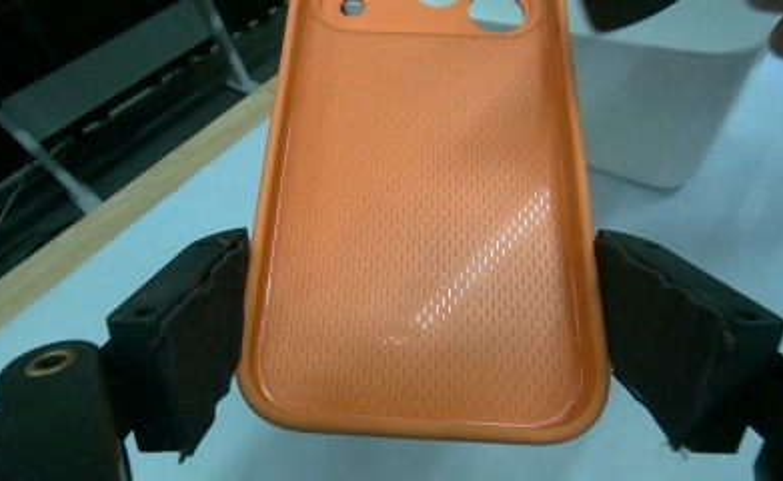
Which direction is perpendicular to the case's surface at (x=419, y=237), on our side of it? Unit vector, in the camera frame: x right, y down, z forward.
x=0.00, y=-0.32, z=-0.95

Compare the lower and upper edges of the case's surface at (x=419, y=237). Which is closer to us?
the lower edge

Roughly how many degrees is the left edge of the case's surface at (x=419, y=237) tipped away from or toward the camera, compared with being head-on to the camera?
3° toward the camera

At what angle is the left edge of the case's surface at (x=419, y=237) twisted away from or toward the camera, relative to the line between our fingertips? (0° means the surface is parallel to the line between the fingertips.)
2° away from the camera

